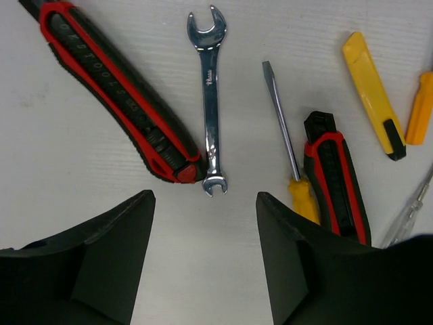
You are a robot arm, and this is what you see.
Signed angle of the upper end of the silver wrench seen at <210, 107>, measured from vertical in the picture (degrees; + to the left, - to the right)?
3
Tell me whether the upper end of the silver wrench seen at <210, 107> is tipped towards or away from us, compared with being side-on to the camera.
Towards.
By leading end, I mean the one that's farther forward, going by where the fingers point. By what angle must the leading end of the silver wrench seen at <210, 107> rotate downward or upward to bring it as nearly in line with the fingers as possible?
Turn it 66 degrees down.
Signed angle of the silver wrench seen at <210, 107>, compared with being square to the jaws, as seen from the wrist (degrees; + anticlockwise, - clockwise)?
3
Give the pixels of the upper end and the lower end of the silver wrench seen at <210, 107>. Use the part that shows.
<205, 5> and <215, 195>
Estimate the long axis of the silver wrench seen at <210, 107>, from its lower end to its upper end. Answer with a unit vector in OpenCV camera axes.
x=-0.04, y=-0.90, z=-0.44
